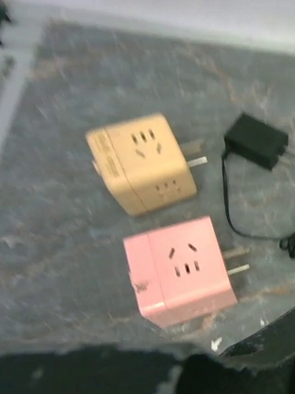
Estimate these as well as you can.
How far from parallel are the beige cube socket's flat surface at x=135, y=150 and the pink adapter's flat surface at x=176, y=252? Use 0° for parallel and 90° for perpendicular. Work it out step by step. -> Normal (right, down, forward): (-0.24, -0.44, -0.87)
Other normal: (-0.24, -0.45, -0.86)
Result: 1°.
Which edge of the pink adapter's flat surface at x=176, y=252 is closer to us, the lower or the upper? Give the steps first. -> Normal (right, down, forward): (-0.24, -0.45, -0.86)
Result: The lower edge.
